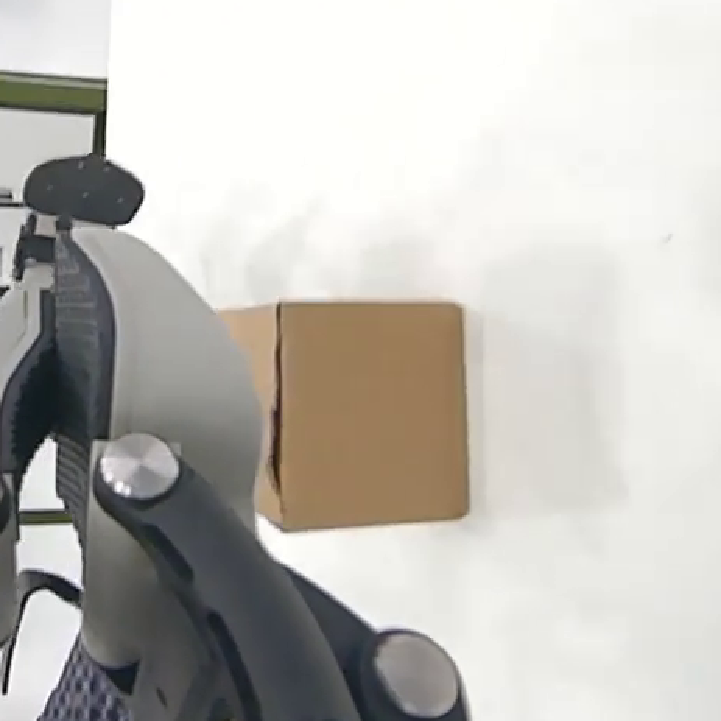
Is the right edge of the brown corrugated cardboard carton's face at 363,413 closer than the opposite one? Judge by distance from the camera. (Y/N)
N

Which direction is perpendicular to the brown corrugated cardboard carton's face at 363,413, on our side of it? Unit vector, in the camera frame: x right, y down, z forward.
(0.44, 0.06, -0.89)

